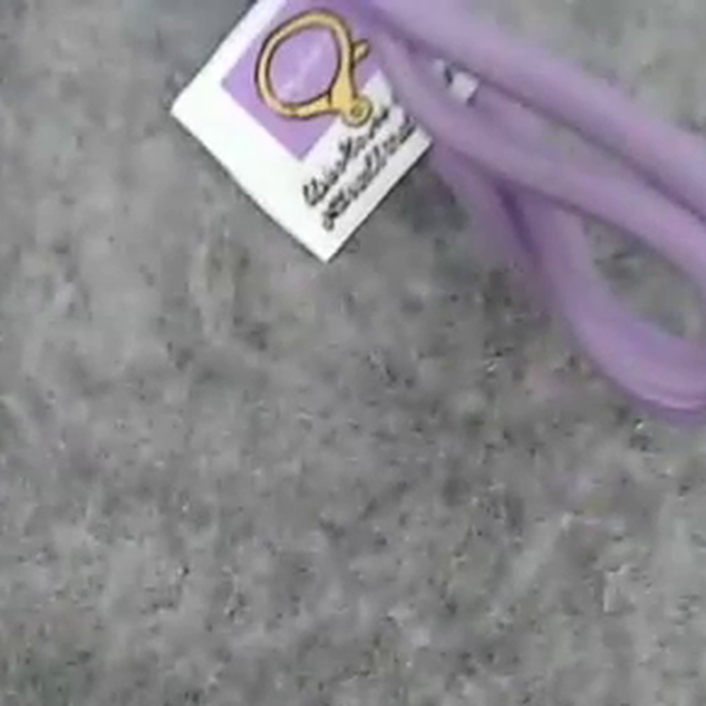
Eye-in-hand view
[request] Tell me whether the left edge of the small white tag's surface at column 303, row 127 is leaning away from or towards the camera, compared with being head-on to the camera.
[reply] towards
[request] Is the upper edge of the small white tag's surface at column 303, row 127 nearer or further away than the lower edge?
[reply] further away
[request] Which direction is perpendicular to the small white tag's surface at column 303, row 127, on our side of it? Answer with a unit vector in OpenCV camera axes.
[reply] [0.31, -0.28, -0.91]
